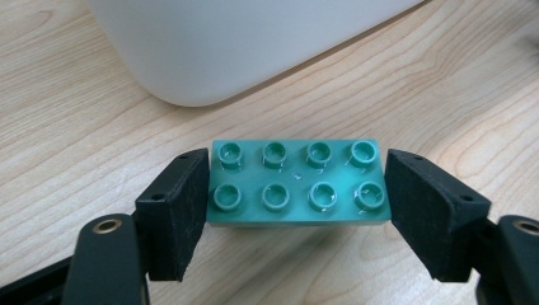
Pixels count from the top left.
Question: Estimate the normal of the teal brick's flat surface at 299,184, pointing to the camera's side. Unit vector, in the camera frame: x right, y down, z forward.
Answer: [0.01, -0.44, -0.90]

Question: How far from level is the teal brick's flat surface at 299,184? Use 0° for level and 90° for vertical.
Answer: 2 degrees

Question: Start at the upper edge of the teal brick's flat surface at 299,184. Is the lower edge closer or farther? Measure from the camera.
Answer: Closer

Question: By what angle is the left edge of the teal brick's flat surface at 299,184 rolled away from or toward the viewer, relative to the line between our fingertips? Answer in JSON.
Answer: {"direction": "toward", "degrees": 1}

